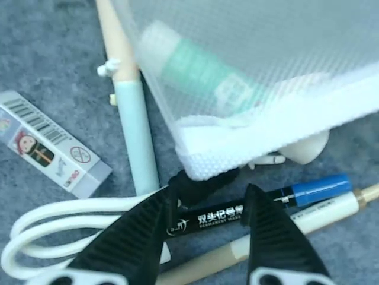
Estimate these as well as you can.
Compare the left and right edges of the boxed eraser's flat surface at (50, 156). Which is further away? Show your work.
Normal (right, down, forward): (-0.09, 0.35, -0.93)
Result: the left edge
